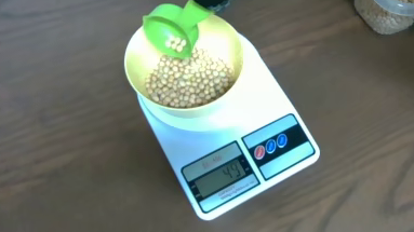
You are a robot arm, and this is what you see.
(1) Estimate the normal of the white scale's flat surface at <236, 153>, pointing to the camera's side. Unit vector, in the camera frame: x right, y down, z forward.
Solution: x=-0.04, y=-0.38, z=-0.92
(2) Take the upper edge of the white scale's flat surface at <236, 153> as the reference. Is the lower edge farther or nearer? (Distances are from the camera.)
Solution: Nearer.
